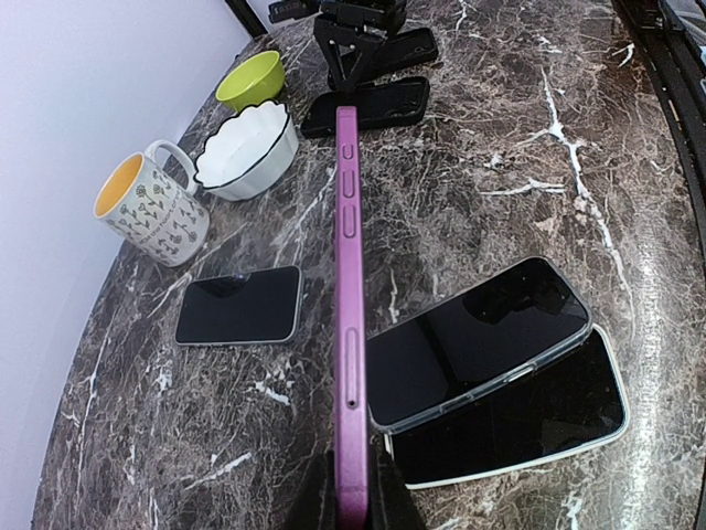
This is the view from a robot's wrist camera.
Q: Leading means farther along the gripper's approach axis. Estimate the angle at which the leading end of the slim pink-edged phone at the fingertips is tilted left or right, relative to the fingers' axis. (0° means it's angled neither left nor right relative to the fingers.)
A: 1 degree right.
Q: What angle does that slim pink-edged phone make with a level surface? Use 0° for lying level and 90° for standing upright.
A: 1 degree.
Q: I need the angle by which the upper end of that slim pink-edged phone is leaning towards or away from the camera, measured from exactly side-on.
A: 31 degrees away.
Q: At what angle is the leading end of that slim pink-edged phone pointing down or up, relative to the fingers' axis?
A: 36 degrees up.
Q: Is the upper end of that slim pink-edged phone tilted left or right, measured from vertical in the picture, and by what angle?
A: 0 degrees.
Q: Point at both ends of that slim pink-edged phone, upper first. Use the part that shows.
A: (x=350, y=107) and (x=351, y=529)
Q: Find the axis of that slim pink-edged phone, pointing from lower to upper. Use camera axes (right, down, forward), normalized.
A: [-0.01, -0.87, 0.50]
